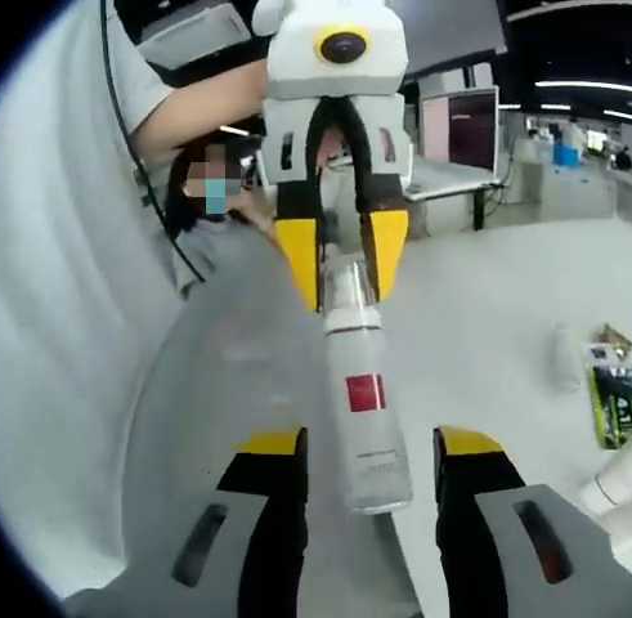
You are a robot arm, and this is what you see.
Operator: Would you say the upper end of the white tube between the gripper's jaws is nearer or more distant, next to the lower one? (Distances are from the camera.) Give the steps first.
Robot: Ends: upper column 342, row 262; lower column 382, row 512
Axis, lower to upper (right, down, forward): x=-0.06, y=-0.86, z=0.51
Result: more distant
